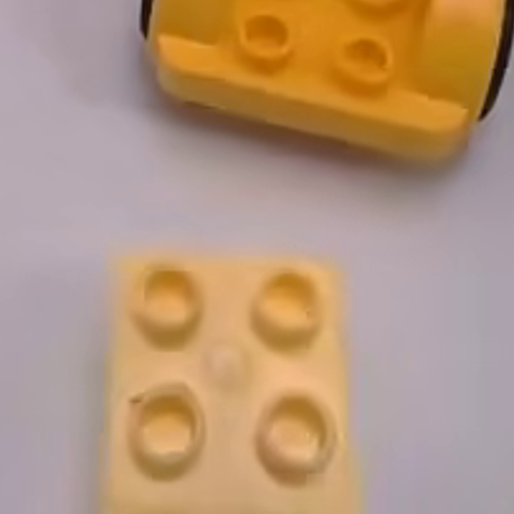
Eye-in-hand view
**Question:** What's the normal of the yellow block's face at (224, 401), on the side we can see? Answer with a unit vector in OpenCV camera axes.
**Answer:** x=0.11, y=-0.38, z=-0.92

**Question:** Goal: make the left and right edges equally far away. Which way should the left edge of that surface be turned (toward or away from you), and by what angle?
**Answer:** turn it 5 degrees away from me

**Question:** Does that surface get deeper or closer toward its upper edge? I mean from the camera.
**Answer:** deeper

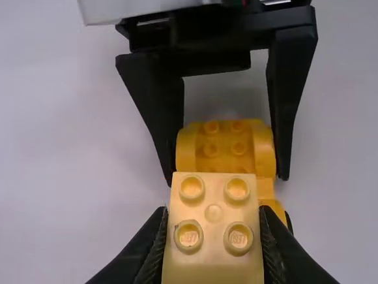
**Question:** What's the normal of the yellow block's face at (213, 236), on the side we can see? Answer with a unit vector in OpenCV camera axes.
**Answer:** x=-0.13, y=-0.52, z=-0.84

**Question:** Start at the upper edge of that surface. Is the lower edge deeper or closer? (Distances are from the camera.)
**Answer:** closer

